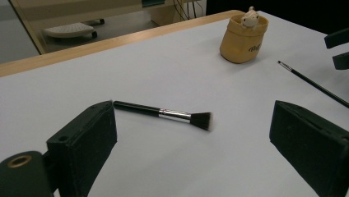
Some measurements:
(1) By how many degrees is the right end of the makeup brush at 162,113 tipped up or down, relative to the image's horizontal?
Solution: 11 degrees down
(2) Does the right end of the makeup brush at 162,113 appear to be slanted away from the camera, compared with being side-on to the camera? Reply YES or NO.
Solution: NO
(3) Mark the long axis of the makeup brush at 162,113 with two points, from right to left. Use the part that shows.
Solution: 211,122 and 113,103
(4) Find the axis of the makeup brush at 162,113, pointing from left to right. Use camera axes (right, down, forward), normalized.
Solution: [0.97, 0.17, -0.16]
